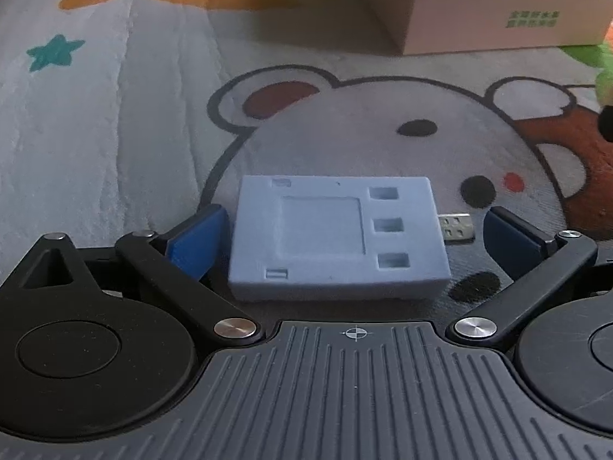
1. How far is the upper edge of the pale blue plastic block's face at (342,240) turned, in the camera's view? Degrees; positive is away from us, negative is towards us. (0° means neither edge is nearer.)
30
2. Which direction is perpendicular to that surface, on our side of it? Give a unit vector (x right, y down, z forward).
[0.01, -0.52, -0.85]
